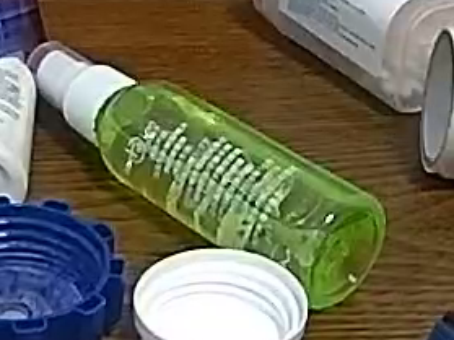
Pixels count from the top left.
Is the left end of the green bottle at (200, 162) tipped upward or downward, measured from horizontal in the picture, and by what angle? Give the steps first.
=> Ends: left (29, 59); right (371, 265)
Result: 31° upward.
